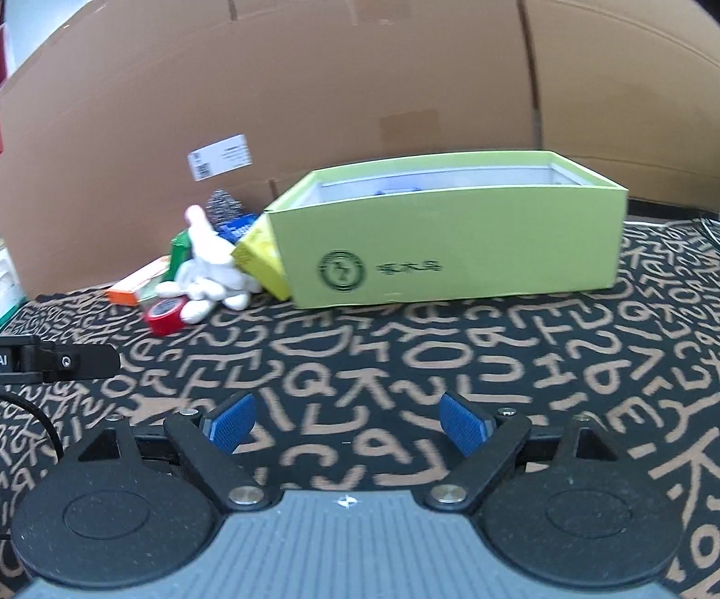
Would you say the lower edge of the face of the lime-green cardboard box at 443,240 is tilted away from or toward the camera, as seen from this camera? away
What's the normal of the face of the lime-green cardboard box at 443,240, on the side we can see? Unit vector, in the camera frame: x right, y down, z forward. [-0.11, 0.55, -0.83]
